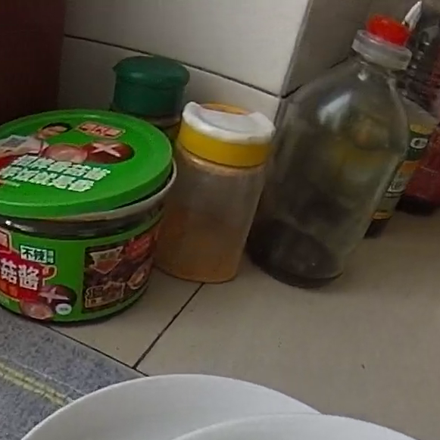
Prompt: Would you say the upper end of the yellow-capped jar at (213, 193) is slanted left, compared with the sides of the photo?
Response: no

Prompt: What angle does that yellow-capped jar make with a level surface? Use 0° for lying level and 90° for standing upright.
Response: 84°

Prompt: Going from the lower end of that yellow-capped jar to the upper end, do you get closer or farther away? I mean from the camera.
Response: closer

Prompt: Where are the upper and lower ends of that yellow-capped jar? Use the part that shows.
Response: (231, 105) and (195, 282)

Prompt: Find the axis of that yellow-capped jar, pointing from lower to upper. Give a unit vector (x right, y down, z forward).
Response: [0.19, -0.87, -0.46]

